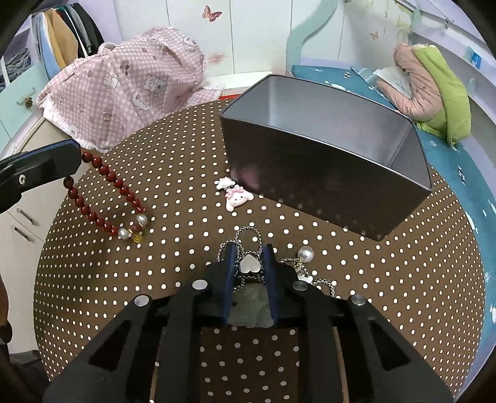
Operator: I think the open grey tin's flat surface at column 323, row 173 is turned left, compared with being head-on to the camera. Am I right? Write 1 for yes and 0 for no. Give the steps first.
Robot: Normal (right, down, forward): (-0.46, 0.75, -0.48)
Result: 1
